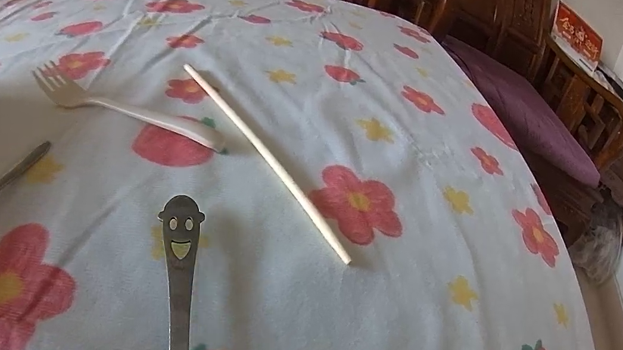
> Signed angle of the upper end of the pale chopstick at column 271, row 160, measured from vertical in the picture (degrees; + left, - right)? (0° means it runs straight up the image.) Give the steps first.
Ends: upper column 184, row 64; lower column 349, row 264
Result: 39
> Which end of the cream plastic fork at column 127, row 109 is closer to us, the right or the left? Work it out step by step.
Ends: right column 225, row 142; left column 28, row 84
Axis, left to right (right, down, forward): (0.90, 0.40, -0.17)
Result: Right.
